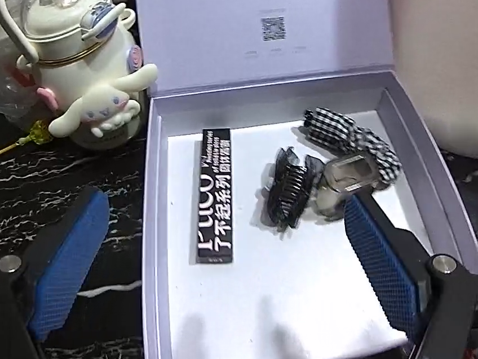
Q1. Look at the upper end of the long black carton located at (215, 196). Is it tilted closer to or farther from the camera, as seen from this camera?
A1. Farther.

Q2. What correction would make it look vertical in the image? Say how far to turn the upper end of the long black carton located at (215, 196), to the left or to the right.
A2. Turn it left by 1°.

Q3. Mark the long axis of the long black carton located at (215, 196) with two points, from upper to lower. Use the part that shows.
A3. (216, 128) and (214, 263)

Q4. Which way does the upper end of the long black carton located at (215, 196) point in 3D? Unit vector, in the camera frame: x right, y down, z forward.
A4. x=-0.03, y=-0.87, z=0.49

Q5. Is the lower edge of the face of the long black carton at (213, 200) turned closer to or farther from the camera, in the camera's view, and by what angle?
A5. Closer by 26°.

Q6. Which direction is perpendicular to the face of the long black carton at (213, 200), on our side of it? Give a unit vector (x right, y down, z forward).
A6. x=-0.03, y=-0.49, z=-0.87

